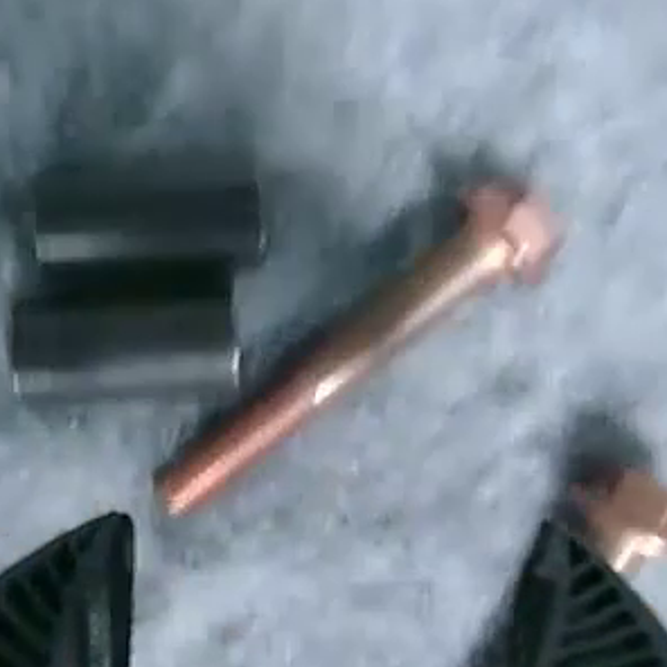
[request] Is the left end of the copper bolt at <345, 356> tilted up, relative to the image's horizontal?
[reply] no
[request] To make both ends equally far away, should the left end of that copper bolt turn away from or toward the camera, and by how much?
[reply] 0°
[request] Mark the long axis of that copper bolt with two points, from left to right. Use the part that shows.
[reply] <162, 503> and <539, 201>
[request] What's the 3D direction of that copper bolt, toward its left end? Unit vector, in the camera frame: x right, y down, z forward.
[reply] x=-0.78, y=0.63, z=-0.01
